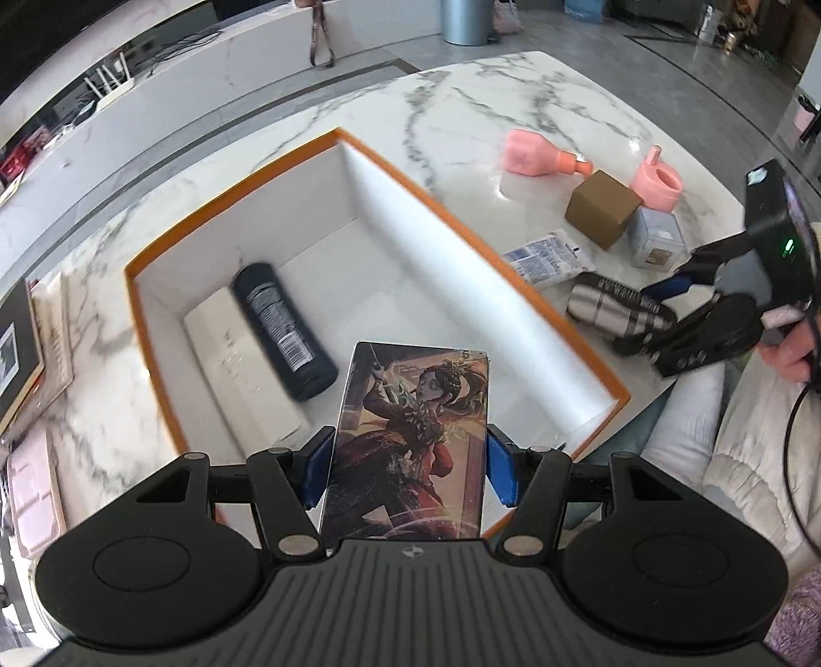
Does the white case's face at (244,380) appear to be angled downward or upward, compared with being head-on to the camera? Up
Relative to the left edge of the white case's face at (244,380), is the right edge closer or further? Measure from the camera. Closer
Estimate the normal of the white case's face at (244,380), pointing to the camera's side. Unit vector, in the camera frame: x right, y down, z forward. (-0.08, -0.39, -0.92)
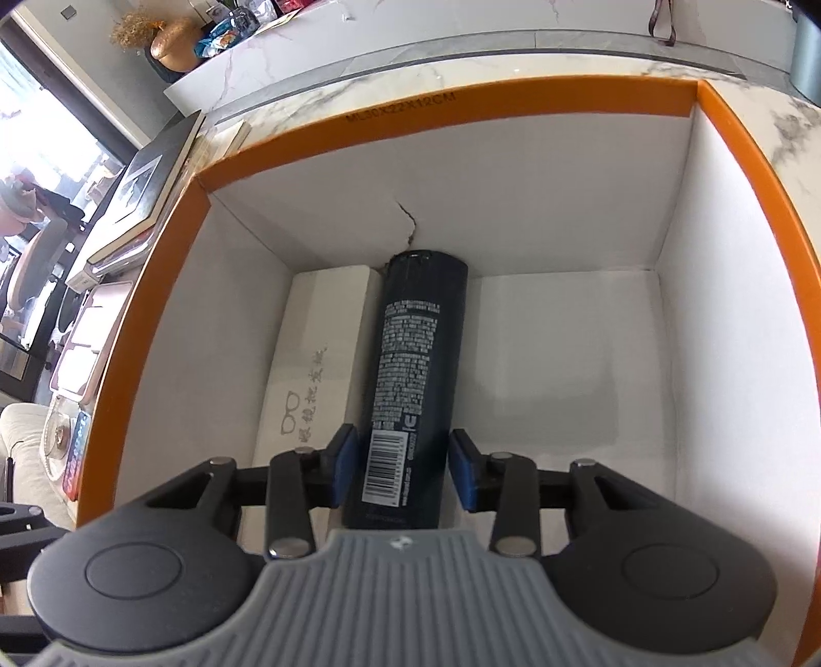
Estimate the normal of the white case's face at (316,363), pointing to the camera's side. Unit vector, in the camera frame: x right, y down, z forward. (-0.34, -0.40, -0.85)
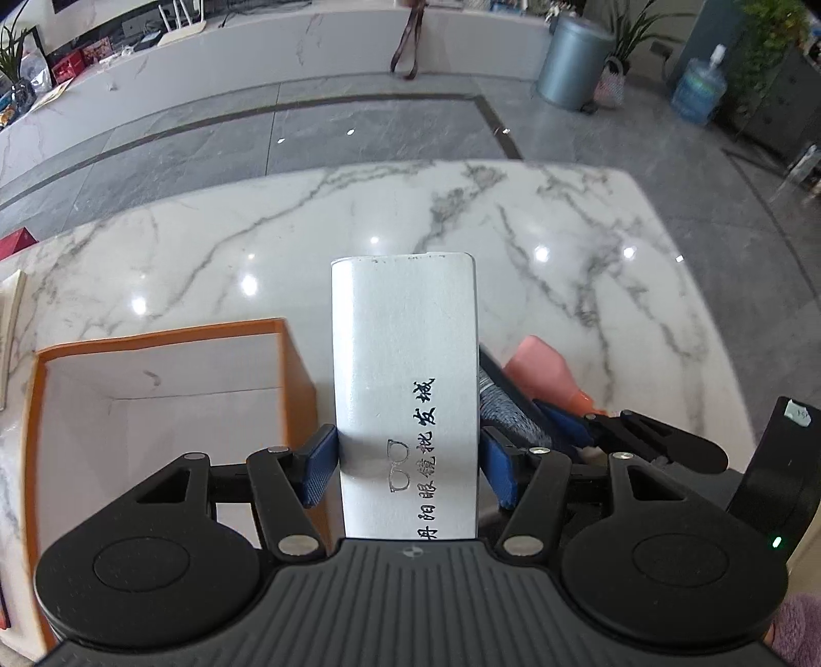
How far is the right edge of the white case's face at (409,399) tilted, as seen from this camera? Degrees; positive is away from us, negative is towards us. -5
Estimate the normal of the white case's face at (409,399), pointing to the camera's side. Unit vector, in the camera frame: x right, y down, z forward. (-0.08, -0.01, -1.00)
